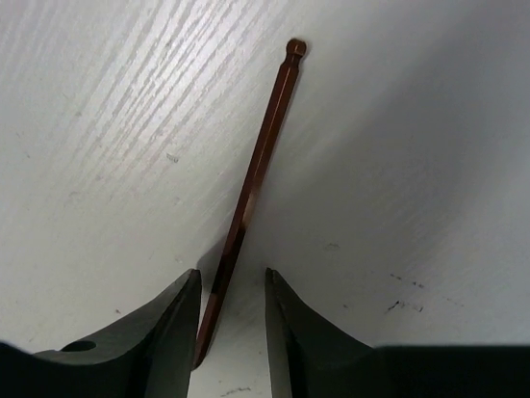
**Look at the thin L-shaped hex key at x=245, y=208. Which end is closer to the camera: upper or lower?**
The upper end.

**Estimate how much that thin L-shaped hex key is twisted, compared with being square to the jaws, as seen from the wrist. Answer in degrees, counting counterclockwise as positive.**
-18

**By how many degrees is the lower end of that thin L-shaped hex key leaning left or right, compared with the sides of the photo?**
18 degrees left.

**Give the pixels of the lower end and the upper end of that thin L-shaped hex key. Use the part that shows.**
x=194, y=367 and x=299, y=40

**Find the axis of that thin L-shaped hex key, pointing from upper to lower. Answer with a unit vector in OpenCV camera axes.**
(-0.31, 0.89, 0.35)

